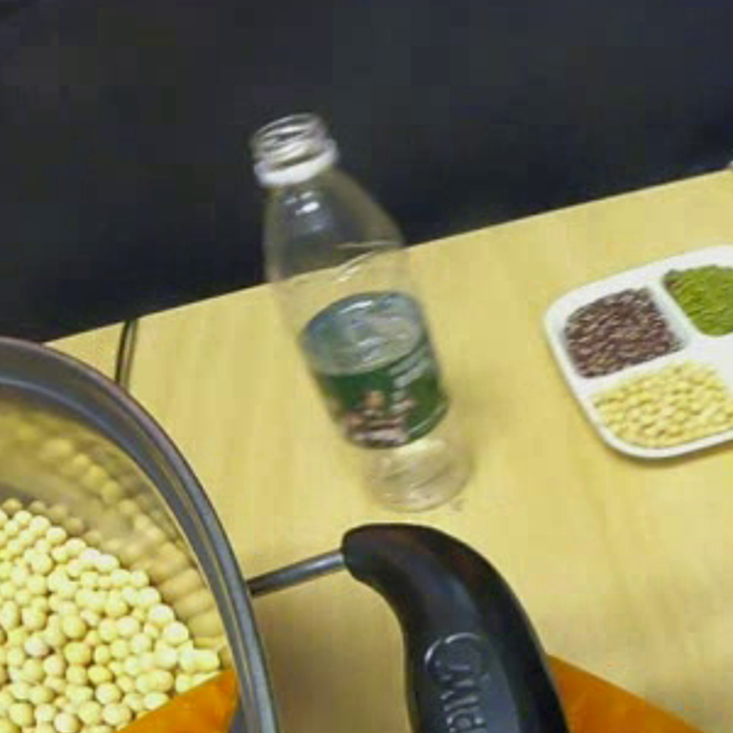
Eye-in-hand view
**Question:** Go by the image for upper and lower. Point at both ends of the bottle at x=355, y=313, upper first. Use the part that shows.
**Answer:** x=283, y=118 and x=428, y=508

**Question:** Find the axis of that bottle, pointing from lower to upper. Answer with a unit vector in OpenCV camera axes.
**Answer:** x=-0.27, y=-0.81, z=-0.52

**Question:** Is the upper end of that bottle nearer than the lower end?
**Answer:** Yes.

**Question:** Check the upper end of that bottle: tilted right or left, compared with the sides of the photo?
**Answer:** Left.

